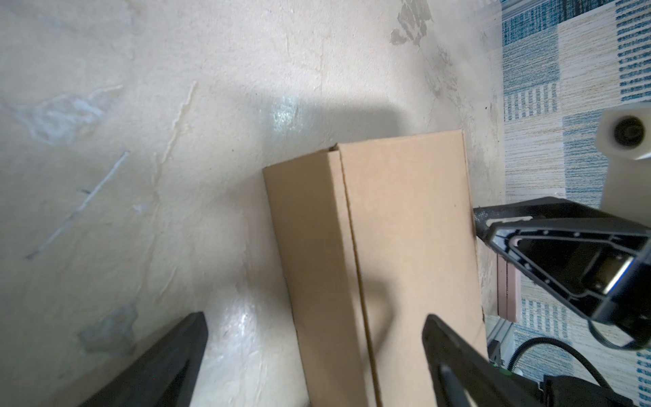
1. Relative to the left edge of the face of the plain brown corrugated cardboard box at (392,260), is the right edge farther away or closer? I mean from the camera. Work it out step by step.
Normal (right, down, forward): [0.68, -0.03, -0.73]
Result: farther away
